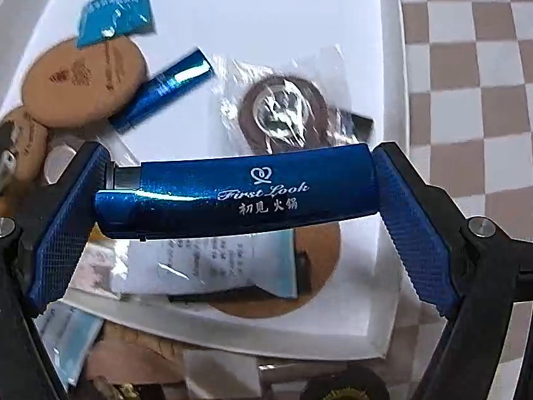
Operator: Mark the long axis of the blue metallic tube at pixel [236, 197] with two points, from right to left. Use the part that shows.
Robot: [376, 175] and [94, 205]
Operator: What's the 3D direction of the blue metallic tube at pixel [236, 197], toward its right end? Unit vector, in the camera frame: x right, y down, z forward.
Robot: x=0.98, y=-0.12, z=0.15
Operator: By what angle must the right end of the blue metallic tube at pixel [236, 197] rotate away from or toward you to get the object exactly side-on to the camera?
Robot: Turn it 5 deg toward me
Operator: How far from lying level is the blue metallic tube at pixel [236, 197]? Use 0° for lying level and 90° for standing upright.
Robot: 13 deg
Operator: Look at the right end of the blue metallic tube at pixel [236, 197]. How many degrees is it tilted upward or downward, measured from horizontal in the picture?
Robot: 6 deg up
